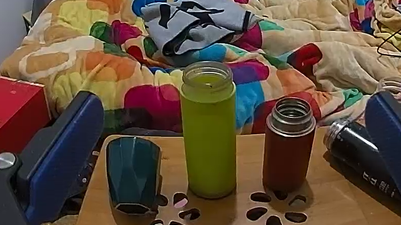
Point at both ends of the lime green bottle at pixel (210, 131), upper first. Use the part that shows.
(207, 61) and (214, 199)

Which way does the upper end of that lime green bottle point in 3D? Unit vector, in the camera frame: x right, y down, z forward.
(-0.05, -0.84, -0.54)

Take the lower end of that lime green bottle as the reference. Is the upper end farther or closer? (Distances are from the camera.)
closer

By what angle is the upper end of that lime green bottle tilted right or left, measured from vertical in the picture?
3° left

